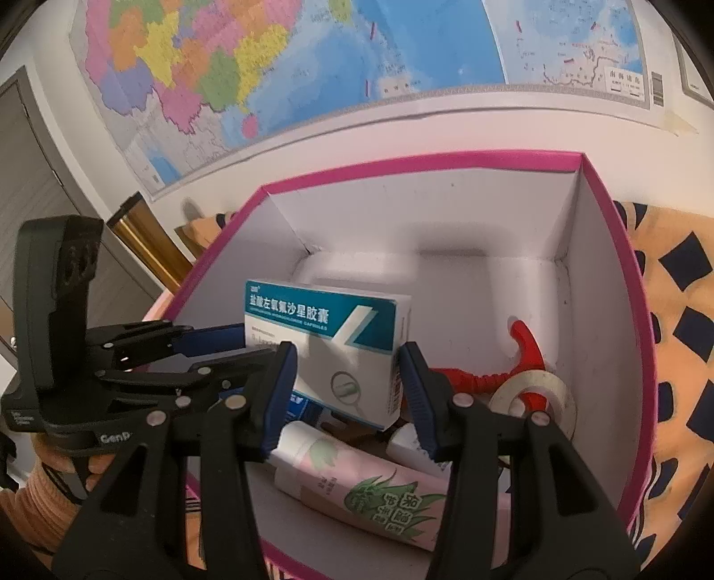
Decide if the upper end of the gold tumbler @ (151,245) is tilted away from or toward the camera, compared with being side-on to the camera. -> Toward.
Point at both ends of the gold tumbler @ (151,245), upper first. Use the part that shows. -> (120,206) and (185,282)
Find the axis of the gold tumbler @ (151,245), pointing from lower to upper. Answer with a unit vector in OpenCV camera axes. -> (-0.29, -0.61, -0.73)
